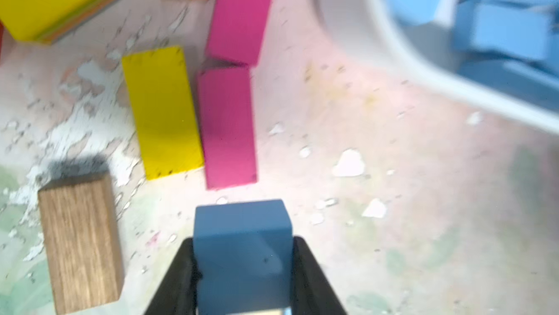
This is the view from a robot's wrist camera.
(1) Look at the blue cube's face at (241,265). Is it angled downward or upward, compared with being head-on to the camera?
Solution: Down
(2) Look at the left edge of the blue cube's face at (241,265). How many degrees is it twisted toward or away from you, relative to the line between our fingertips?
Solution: 3 deg toward
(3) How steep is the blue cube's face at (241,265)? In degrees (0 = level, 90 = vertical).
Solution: 9 deg
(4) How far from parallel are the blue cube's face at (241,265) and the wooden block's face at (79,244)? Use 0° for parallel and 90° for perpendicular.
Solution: 7 deg
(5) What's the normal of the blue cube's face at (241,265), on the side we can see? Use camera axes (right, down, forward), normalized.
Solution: [0.17, 0.33, -0.93]
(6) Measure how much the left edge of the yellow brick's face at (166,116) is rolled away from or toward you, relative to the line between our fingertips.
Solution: 12 deg toward
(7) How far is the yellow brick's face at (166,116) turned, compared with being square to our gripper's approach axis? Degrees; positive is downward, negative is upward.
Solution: -25
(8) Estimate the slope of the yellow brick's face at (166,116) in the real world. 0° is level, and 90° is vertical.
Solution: 2 deg
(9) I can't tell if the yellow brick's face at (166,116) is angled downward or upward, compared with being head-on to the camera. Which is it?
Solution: Down
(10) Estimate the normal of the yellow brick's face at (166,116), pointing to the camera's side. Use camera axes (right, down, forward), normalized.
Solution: [0.33, 0.27, -0.91]
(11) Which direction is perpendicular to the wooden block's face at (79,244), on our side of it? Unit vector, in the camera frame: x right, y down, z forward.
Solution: [0.29, 0.28, -0.91]
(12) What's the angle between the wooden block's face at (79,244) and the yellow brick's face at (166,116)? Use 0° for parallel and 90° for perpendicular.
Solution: 3 deg
